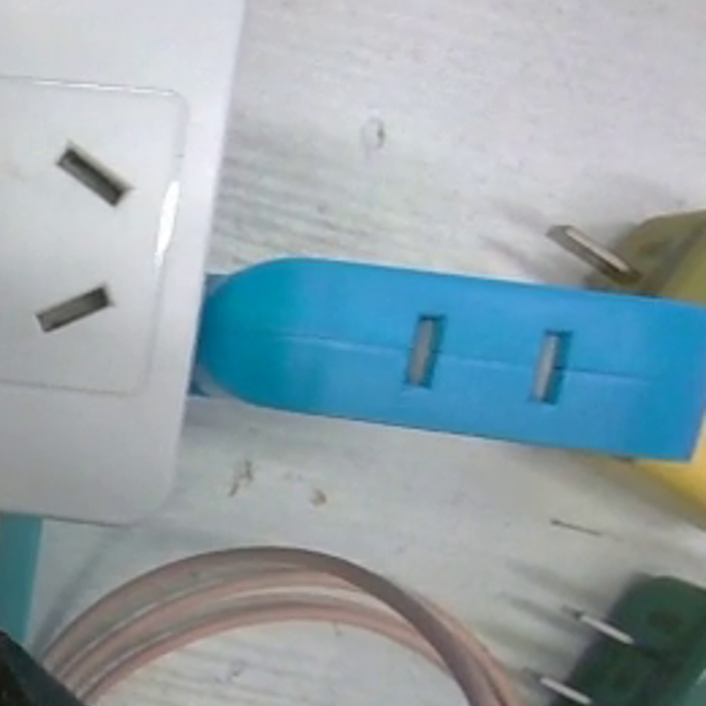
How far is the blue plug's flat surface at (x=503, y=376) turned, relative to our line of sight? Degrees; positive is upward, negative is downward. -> -3
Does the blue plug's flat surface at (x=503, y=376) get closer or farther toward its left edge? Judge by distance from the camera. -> Closer.
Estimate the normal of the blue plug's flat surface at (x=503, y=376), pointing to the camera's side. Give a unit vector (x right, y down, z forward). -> (0.34, 0.01, -0.94)
